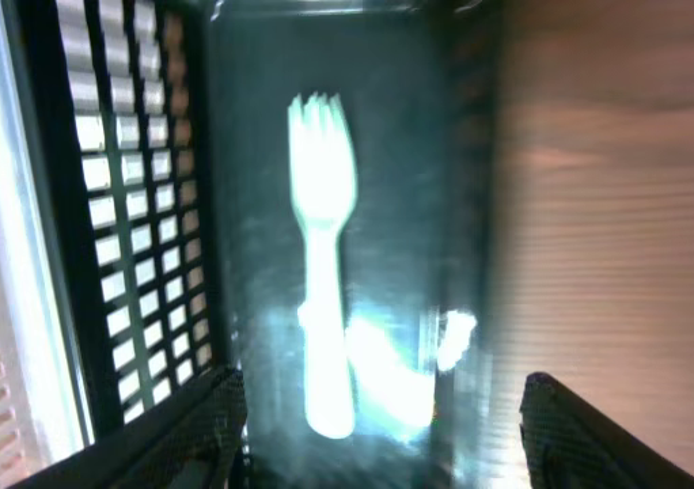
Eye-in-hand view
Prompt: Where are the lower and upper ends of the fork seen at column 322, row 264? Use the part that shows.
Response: column 326, row 439 and column 320, row 94

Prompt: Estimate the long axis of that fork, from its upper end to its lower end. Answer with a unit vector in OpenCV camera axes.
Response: [0.00, 0.97, 0.25]

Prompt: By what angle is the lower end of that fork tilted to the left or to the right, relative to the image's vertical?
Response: 1° to the right

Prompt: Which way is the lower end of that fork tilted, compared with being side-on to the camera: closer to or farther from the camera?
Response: farther from the camera

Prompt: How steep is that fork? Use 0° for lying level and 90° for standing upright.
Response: 0°

